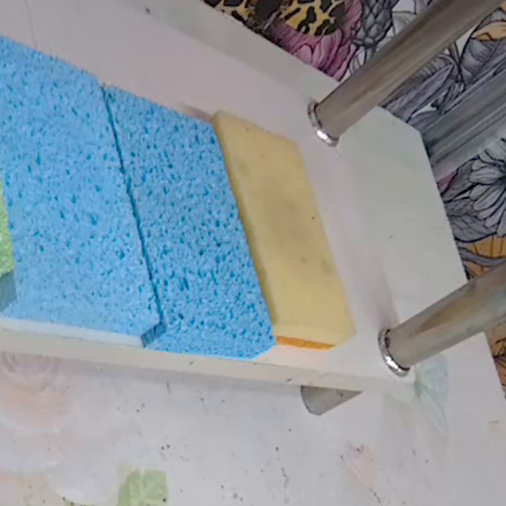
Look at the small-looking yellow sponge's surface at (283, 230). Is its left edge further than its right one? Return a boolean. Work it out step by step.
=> Normal (right, down, forward): [0.69, -0.48, -0.54]
Result: false
